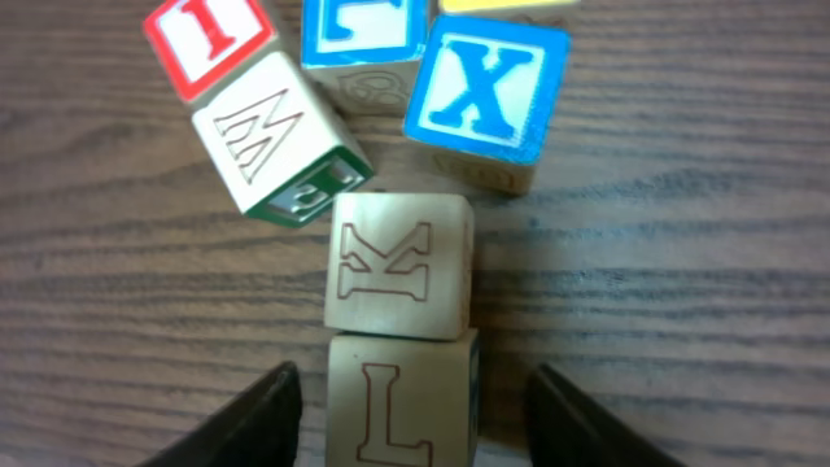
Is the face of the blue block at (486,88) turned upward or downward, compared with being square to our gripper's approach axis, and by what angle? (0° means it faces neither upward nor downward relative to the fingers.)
31 deg up.
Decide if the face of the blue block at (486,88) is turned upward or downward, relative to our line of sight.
Up.
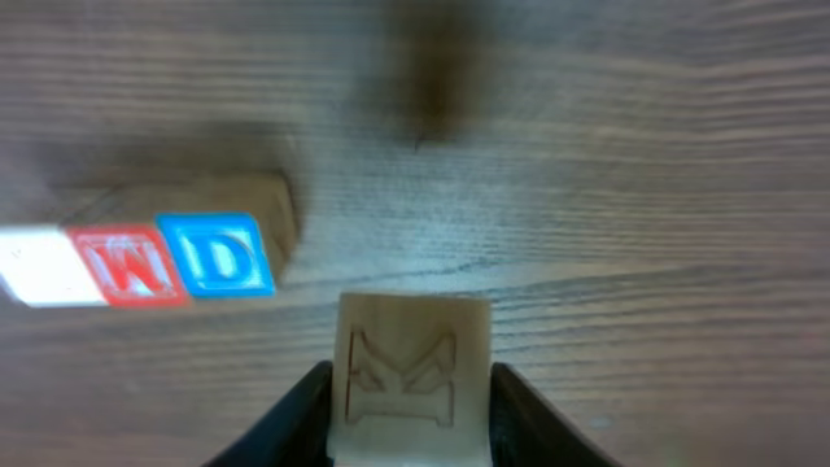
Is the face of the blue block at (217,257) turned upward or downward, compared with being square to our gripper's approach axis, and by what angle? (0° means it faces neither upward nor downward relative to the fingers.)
4 deg down.
